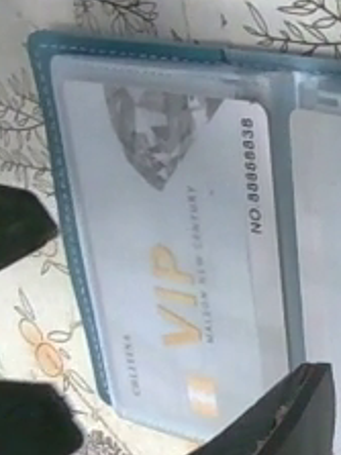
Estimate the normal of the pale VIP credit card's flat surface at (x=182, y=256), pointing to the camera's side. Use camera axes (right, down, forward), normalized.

(-0.66, 0.34, -0.67)

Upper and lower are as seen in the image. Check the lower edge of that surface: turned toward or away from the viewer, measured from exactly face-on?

away

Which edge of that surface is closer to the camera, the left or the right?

right

